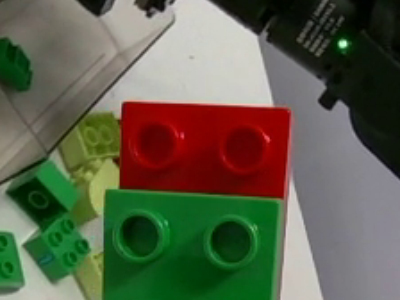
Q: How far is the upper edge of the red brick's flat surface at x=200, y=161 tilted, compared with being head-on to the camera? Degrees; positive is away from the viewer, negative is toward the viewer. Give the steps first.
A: Normal (right, down, forward): [-0.10, -0.11, -0.99]
Result: 6
